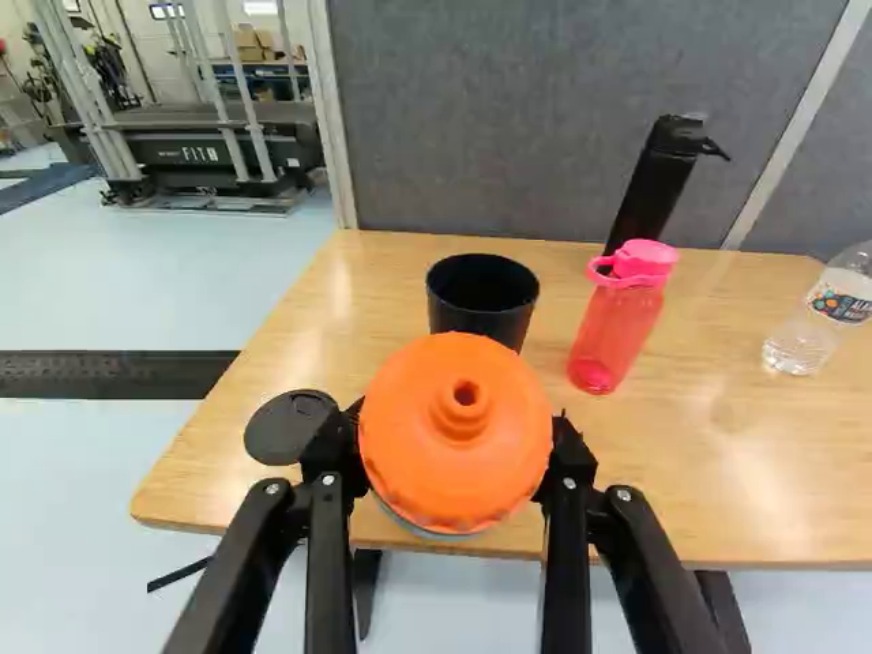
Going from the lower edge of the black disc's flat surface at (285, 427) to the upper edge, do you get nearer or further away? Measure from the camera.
further away
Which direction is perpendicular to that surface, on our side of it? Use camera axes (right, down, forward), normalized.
[-0.01, -0.78, -0.62]
